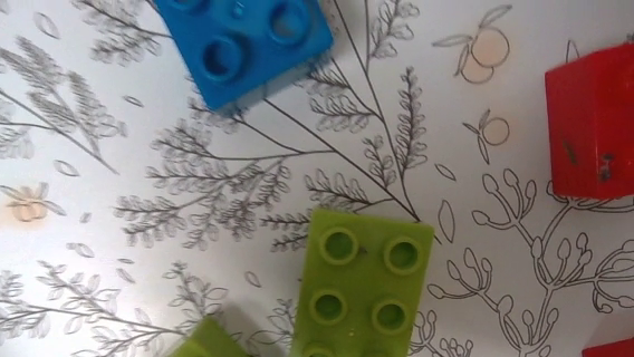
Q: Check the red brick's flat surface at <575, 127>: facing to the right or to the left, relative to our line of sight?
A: left
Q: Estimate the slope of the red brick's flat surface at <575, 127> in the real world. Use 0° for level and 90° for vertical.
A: 89 deg
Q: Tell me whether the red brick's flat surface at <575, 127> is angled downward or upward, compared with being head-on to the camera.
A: down
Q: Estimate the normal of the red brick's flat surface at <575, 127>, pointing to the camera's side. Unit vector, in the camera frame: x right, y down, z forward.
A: x=-0.98, y=0.19, z=-0.02
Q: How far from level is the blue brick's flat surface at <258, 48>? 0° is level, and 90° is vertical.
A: 1 deg
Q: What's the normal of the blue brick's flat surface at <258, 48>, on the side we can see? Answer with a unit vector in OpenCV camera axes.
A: x=0.00, y=0.04, z=-1.00
